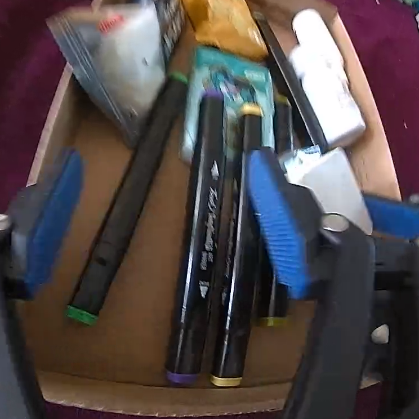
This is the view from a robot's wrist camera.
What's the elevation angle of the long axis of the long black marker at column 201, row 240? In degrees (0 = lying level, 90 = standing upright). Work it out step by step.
Ends: lower column 179, row 384; upper column 214, row 91
Axis, upper to lower (right, down, forward): (-0.09, 0.97, -0.23)
Up: (0.43, -0.30, -0.85)
Result: 7°
